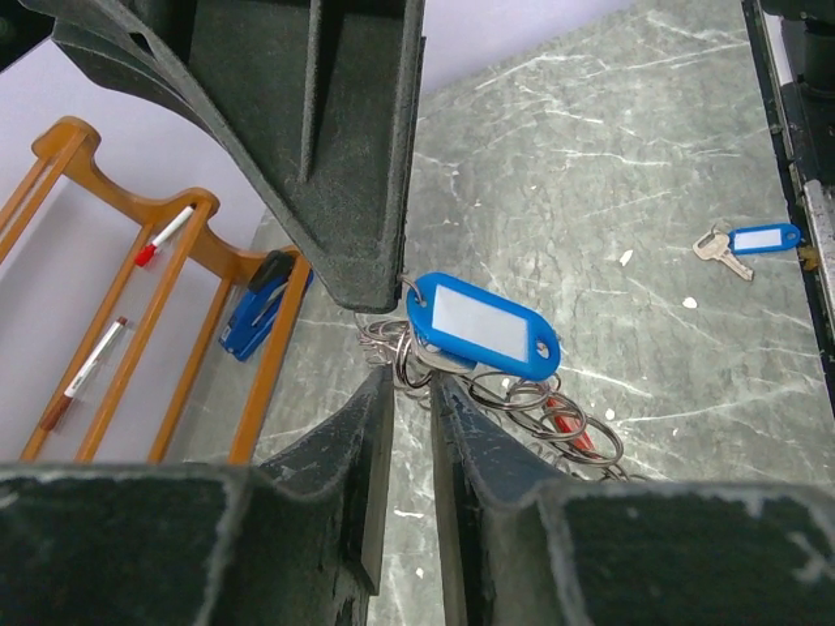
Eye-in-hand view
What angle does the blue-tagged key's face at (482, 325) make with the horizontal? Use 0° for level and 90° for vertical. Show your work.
Normal (right, down, forward): x=0.37, y=-0.41, z=-0.84
Up: x=-0.53, y=-0.48, z=-0.70
Result: 54°
